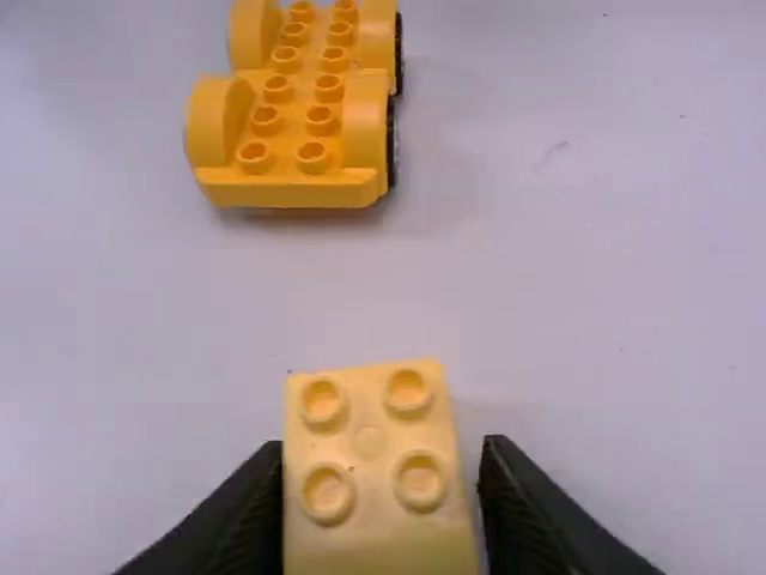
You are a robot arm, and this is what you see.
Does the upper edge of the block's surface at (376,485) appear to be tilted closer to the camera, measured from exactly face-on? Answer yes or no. No.
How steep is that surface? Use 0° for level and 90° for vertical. 4 deg.
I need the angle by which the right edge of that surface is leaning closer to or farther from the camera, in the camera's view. Closer to the camera by 1 deg.
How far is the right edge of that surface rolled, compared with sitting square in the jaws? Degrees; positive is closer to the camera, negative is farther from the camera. -1
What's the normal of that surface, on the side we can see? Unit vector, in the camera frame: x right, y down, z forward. (0.00, -0.52, -0.85)
